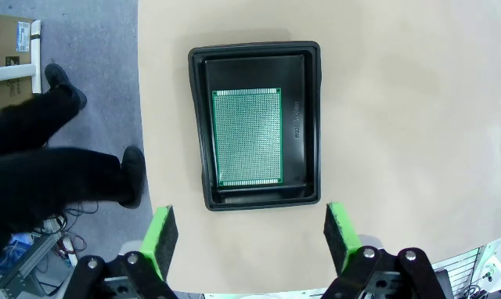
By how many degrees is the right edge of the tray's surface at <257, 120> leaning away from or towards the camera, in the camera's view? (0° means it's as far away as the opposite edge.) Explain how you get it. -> Normal (right, down, forward): [0.03, 0.34, -0.94]
Result: 3° away
